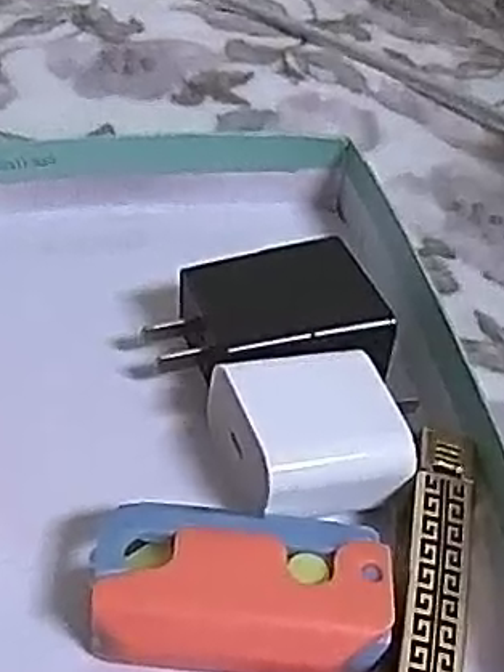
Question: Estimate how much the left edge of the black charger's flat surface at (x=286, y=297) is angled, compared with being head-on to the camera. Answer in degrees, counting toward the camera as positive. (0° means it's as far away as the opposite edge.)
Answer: 4

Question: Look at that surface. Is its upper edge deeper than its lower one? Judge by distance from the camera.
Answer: yes

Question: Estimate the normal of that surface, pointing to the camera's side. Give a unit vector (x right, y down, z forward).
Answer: x=0.02, y=-0.69, z=-0.72

